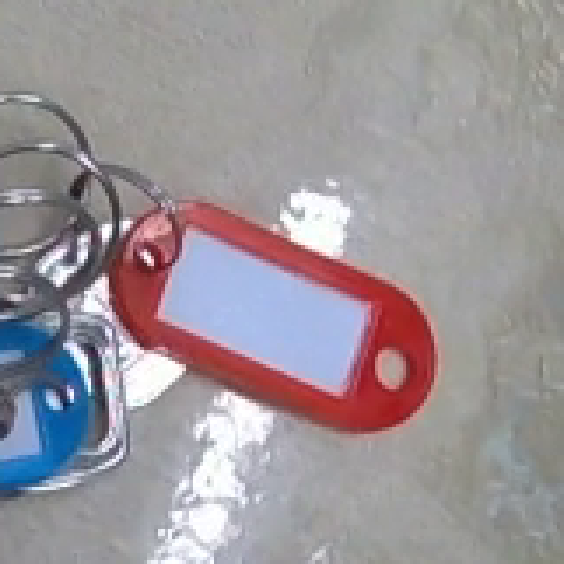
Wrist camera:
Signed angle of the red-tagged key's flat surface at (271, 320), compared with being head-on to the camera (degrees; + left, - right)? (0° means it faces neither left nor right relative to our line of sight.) -27
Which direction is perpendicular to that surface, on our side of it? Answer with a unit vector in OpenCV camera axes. (0.45, -0.15, -0.88)
